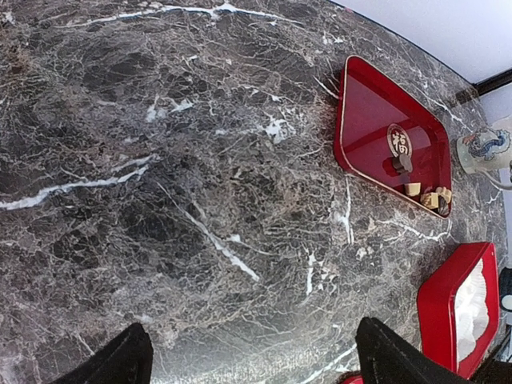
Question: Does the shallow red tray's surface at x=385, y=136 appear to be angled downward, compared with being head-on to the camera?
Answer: nope

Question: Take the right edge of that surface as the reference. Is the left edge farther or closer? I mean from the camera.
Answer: closer

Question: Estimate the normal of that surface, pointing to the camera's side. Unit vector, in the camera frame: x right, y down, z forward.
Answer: x=0.39, y=-0.17, z=-0.91

